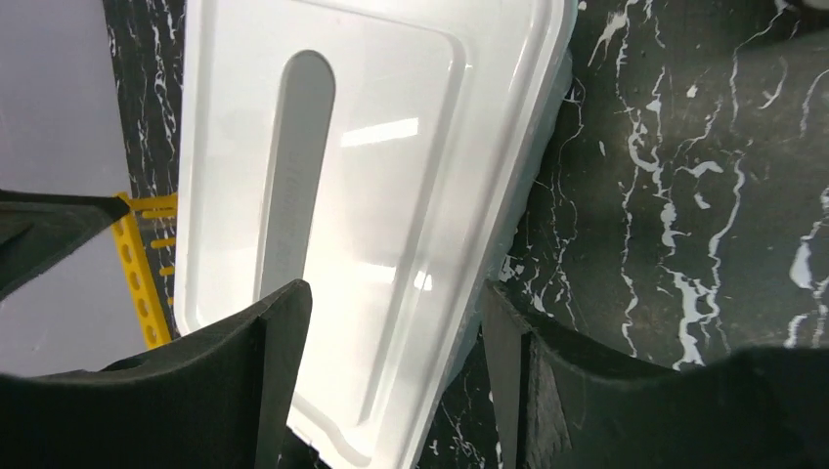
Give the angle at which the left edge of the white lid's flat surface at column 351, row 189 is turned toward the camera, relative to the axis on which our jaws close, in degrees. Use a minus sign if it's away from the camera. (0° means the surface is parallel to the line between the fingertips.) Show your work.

Normal (right, down, forward): [-0.51, 0.18, -0.84]
Line between the fingertips: [1.00, -0.01, 0.01]
Result: -32

